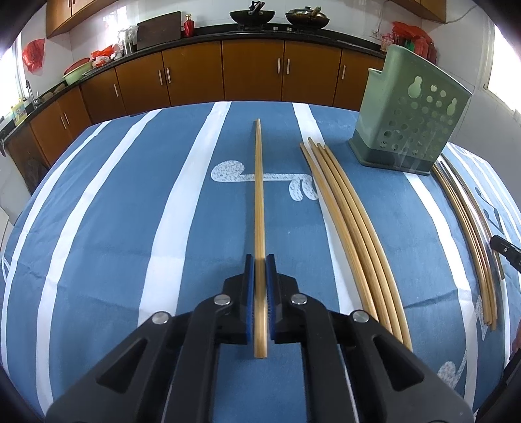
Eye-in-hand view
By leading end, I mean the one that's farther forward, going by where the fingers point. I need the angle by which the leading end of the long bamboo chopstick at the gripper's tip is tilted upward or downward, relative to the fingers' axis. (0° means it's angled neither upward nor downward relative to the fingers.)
36° upward
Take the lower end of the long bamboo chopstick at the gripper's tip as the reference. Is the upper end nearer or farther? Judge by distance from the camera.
farther
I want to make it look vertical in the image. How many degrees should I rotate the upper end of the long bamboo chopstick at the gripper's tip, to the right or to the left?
turn it 1° to the right
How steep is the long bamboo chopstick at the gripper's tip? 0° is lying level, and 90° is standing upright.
1°
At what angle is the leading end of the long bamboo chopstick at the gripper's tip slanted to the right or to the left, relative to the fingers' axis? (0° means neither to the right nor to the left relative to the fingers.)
1° to the left
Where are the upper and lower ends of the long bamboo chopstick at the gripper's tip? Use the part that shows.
(258, 119) and (261, 358)
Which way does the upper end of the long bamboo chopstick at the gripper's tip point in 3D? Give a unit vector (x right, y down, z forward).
[-0.01, -0.77, 0.63]
